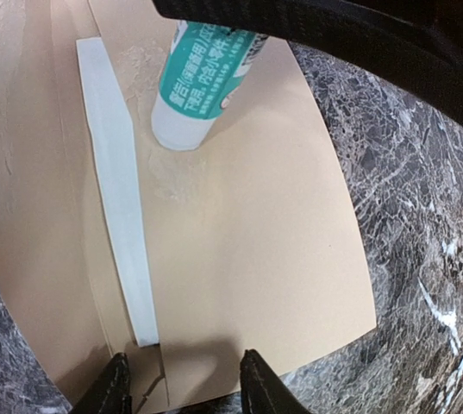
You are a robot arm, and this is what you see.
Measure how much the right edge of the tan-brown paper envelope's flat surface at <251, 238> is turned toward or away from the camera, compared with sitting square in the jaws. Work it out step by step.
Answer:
Normal (right, down, forward): (0.28, -0.17, -0.94)
Line between the fingertips: (0.99, -0.02, 0.16)
Result: Away from the camera by 8°
